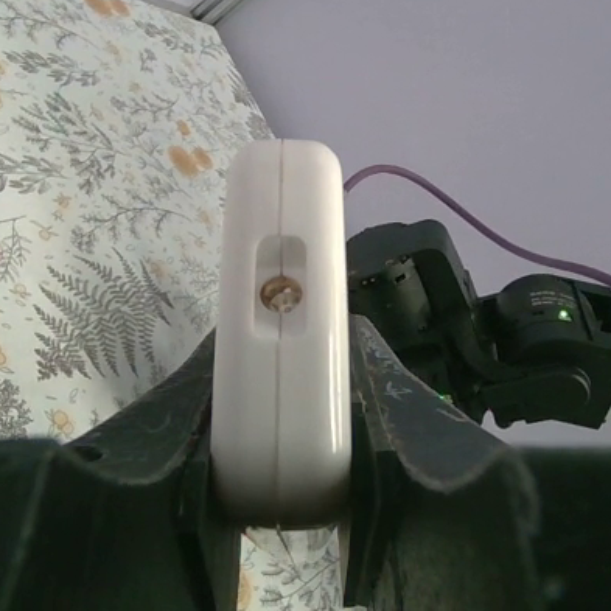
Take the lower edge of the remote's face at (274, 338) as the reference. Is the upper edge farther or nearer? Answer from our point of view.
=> farther
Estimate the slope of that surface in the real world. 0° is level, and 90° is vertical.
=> 56 degrees
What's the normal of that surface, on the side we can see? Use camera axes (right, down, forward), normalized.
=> (0.03, -0.20, -0.98)
